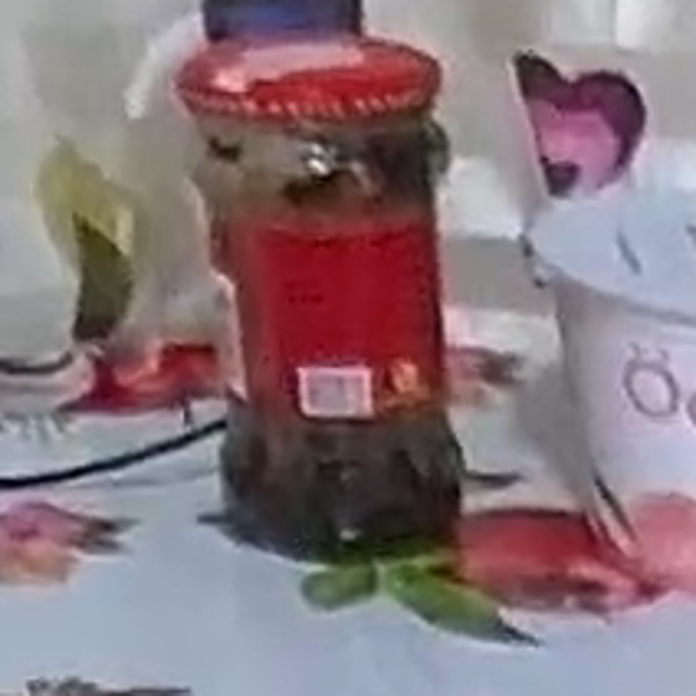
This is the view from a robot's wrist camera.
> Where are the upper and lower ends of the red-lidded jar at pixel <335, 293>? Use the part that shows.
<316, 33> and <347, 556>
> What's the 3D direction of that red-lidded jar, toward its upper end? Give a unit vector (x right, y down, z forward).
x=-0.02, y=-0.94, z=-0.34
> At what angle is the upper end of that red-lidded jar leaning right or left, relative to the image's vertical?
Left by 3 degrees
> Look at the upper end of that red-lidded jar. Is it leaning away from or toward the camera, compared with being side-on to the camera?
Toward
